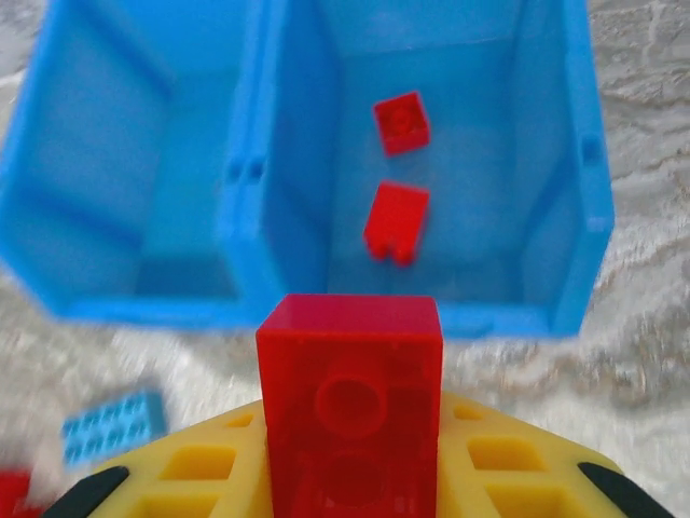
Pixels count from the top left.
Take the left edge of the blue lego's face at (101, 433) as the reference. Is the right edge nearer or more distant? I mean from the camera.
Nearer.
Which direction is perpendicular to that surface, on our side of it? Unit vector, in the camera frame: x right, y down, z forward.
x=-0.22, y=-0.29, z=-0.93
